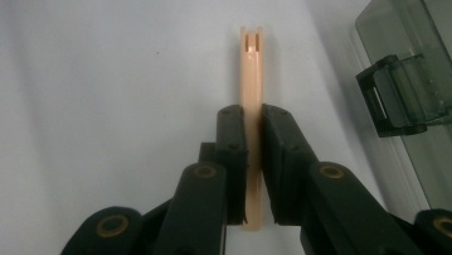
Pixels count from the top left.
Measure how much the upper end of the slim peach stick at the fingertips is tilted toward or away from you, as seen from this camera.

away from me by 1°

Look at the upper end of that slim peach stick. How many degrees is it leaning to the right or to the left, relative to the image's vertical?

to the left by 1°

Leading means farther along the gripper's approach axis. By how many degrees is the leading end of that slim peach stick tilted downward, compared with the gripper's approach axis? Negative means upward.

-68

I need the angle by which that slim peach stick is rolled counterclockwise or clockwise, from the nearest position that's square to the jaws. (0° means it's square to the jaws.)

counterclockwise by 1°

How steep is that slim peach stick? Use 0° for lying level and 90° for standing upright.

2°

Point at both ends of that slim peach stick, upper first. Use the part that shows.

column 251, row 28 and column 255, row 230

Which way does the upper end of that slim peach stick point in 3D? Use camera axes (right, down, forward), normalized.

[-0.01, -1.00, 0.01]

